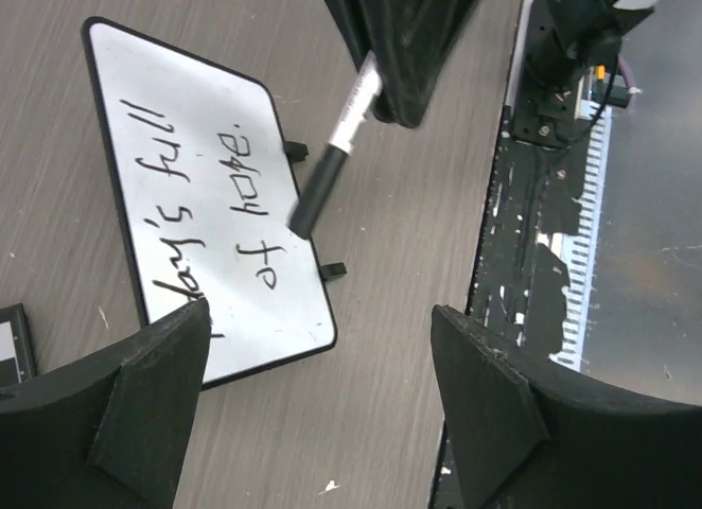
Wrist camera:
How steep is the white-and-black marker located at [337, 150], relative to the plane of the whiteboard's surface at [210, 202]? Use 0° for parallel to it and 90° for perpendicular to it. 38 deg
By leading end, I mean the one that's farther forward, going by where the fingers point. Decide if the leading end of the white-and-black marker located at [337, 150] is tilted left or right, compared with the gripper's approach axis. right
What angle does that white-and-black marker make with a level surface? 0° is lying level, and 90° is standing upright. 10 deg
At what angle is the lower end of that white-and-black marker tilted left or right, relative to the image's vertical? left by 26 deg
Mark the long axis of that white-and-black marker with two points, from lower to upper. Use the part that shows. [296, 235] and [381, 57]
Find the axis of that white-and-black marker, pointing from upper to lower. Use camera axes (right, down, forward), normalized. x=-0.43, y=0.90, z=-0.03
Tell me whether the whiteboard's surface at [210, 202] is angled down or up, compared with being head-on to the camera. up
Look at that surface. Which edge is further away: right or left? the right edge
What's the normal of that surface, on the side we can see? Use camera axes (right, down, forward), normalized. x=0.80, y=-0.32, z=-0.51
